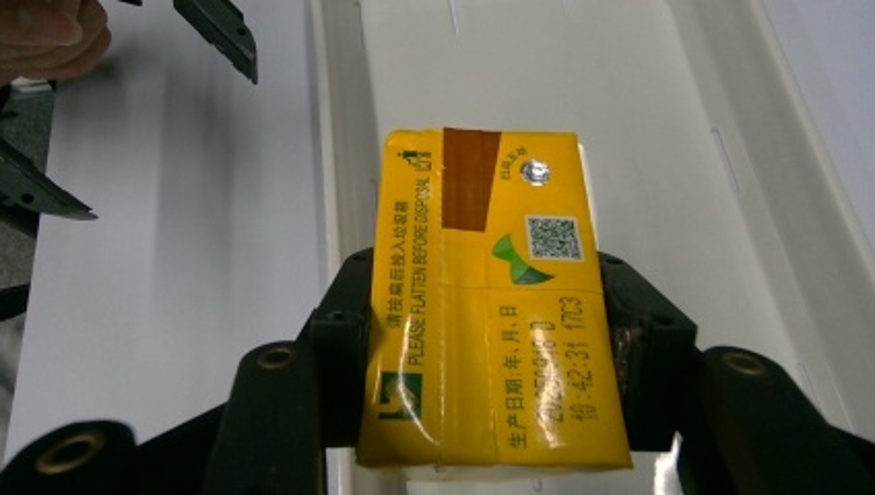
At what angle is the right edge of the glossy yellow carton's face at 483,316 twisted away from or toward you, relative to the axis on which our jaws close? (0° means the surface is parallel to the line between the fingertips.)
Toward by 1 deg.
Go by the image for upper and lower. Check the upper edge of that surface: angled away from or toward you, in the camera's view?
Away.
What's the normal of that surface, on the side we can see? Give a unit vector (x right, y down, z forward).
[-0.01, -0.41, -0.91]
